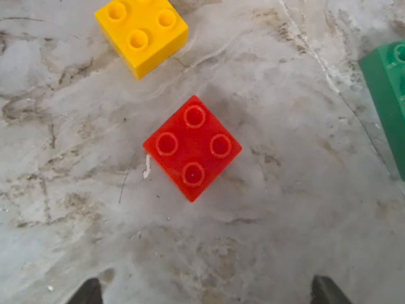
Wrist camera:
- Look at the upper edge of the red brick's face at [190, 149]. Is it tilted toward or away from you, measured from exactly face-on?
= Away
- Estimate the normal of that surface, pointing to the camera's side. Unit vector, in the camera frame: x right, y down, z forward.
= [0.10, -0.15, -0.98]
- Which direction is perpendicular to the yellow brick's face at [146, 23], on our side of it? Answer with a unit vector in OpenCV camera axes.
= [0.09, -0.11, -0.99]
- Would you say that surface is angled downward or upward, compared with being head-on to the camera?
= Up
